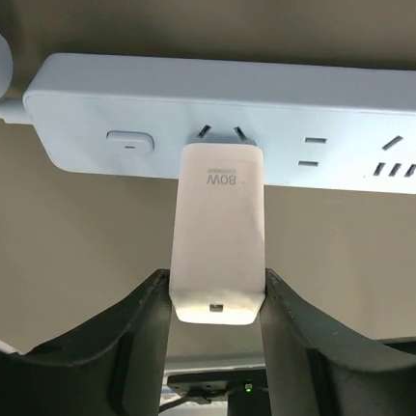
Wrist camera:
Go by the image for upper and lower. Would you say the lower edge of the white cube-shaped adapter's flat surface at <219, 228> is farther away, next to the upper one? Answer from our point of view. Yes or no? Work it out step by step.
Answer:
Normal (right, down, forward): (-0.03, -0.26, -0.97)
Result: no
